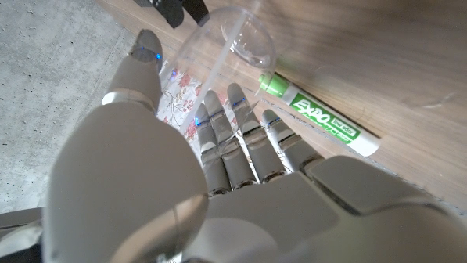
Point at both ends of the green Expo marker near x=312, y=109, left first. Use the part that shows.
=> x=261, y=74 and x=374, y=151
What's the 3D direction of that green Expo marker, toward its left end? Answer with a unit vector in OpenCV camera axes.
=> (-0.81, -0.57, 0.09)
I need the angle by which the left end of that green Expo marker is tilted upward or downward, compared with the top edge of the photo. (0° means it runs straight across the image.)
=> 34 degrees up
